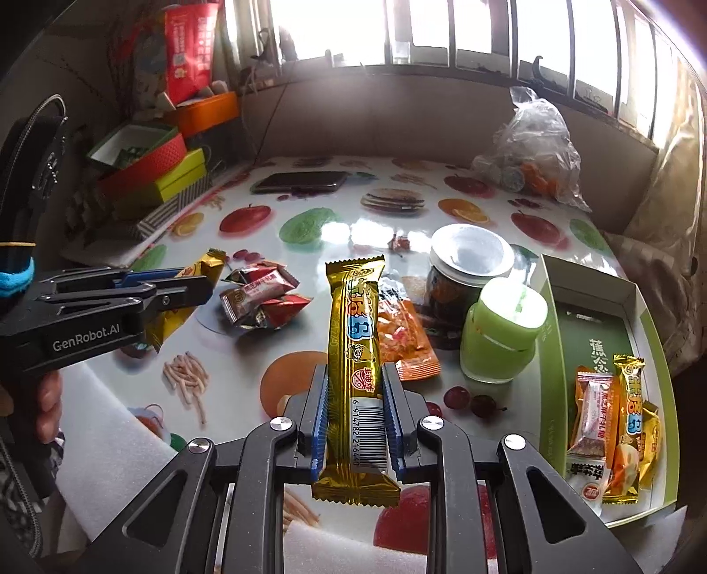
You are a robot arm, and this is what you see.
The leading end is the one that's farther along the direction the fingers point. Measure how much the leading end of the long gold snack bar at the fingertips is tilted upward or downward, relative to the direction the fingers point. 35° up.
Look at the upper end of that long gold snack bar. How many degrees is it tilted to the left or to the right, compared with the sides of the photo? 0°.
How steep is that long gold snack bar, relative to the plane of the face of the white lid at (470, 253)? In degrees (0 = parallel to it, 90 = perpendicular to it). 3°.
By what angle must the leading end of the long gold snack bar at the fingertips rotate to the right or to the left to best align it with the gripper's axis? 0°.
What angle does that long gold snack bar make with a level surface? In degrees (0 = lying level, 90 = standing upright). 3°.
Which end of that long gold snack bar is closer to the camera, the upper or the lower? Lower.
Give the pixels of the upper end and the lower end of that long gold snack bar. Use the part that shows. (354, 255) and (354, 507)
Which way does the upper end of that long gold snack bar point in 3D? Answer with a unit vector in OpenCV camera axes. x=0.00, y=-0.74, z=0.68
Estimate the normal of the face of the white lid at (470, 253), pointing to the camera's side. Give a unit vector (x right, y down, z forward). x=-0.09, y=-0.71, z=-0.70
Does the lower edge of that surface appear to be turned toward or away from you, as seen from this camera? Toward.
